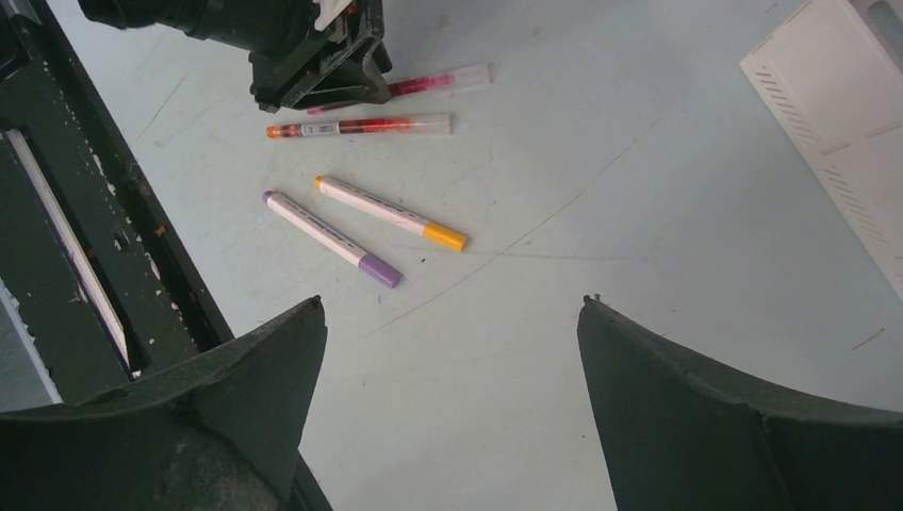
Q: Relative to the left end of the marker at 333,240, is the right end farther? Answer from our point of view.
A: no
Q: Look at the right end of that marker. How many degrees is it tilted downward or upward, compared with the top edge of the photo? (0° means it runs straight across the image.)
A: 34 degrees down
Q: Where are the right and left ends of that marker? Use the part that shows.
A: 397,283 and 264,193
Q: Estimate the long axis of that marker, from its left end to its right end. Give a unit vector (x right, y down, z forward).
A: x=0.83, y=0.55, z=-0.11
